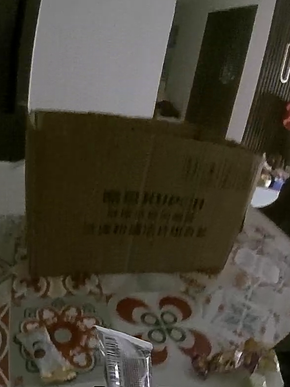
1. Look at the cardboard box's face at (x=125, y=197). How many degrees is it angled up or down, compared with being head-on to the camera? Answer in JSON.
{"direction": "down", "degrees": 25}
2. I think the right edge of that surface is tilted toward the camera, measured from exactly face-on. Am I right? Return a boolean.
false
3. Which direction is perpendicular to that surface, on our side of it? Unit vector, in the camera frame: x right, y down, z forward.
x=0.28, y=0.40, z=-0.87
